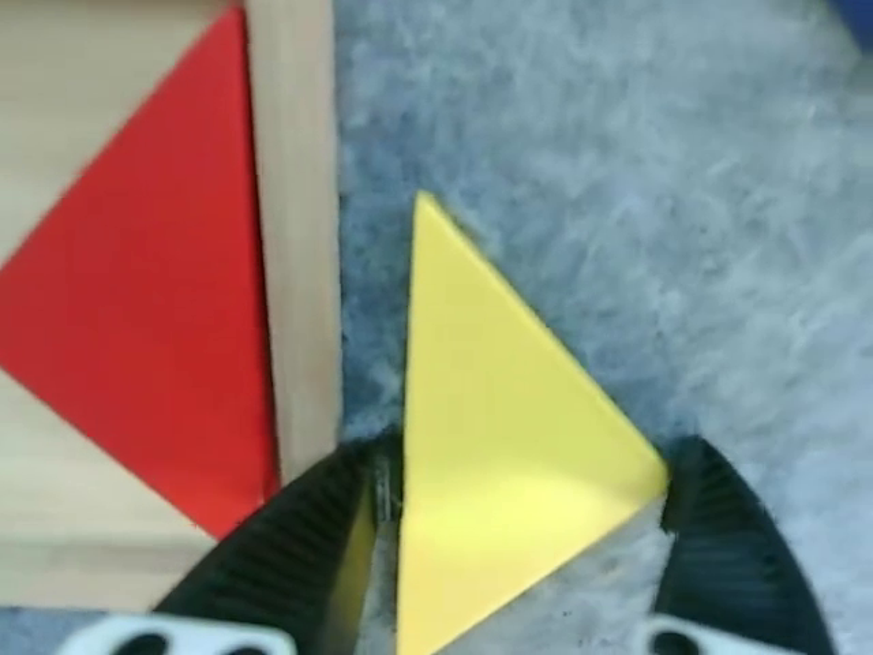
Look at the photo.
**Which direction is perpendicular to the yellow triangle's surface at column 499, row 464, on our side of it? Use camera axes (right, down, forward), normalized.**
x=-0.08, y=0.32, z=-0.94

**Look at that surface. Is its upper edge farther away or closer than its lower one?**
closer

